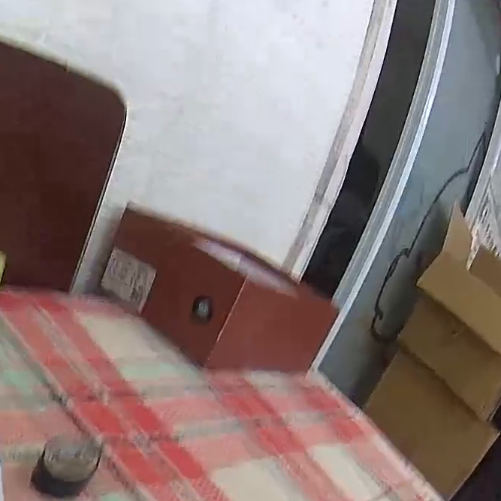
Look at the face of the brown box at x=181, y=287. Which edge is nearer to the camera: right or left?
right
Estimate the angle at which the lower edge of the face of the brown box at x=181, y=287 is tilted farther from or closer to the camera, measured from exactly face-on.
closer by 6 deg
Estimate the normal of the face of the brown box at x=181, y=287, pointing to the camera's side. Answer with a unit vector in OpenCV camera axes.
[-0.47, -0.15, -0.87]
